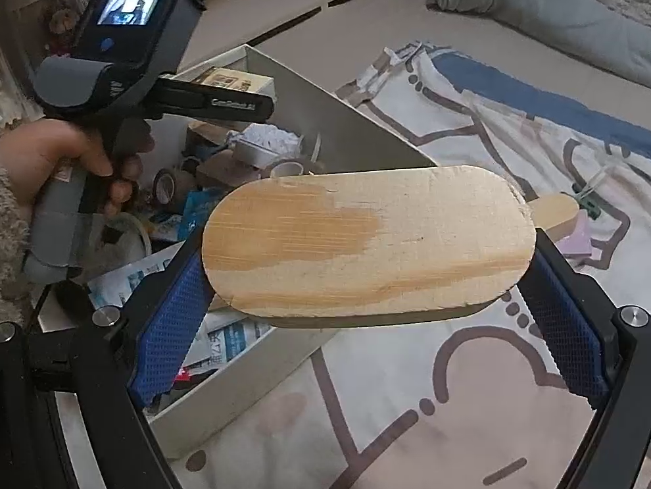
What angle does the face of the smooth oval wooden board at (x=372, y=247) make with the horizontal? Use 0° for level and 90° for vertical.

21 deg

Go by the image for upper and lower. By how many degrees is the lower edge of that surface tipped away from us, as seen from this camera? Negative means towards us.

-15

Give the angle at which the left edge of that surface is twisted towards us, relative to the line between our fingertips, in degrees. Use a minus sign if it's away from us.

-2

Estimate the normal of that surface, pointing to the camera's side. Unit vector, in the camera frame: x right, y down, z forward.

(-0.13, -0.26, -0.96)

